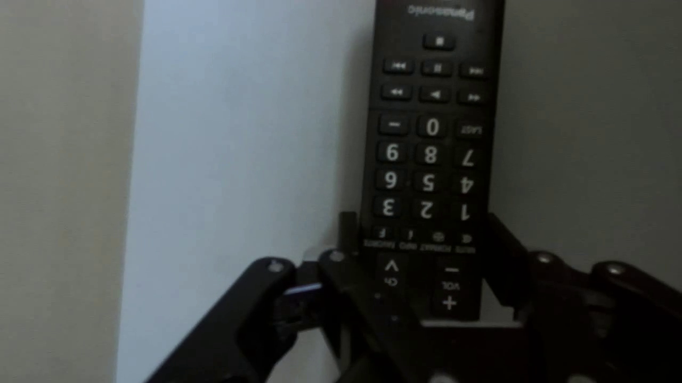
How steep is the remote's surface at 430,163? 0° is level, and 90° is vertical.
5 degrees.
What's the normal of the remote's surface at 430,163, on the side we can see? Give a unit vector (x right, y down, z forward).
[-0.02, -0.04, -1.00]
